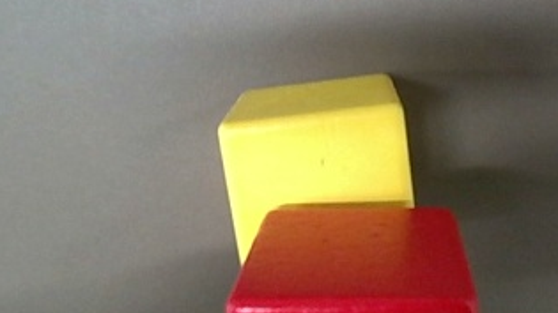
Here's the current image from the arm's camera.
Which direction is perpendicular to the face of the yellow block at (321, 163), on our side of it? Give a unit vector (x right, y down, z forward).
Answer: [-0.11, 0.27, -0.96]
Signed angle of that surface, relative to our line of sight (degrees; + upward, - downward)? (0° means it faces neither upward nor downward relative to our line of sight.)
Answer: -16
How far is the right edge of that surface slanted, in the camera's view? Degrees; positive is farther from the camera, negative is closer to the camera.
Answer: -3
